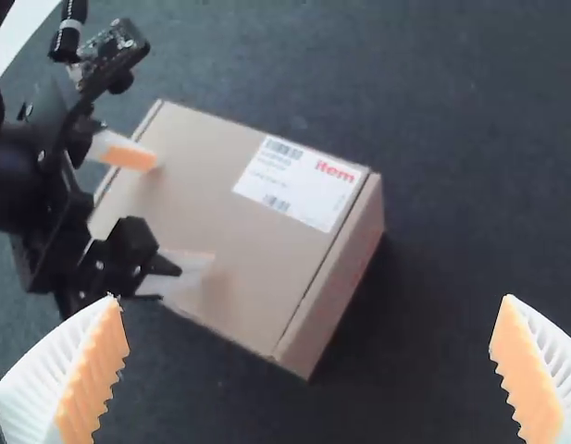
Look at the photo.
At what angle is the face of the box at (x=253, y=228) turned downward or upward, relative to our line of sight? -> 24 deg up
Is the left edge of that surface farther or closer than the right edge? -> farther
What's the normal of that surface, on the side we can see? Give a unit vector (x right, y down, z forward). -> [-0.22, -0.41, -0.89]
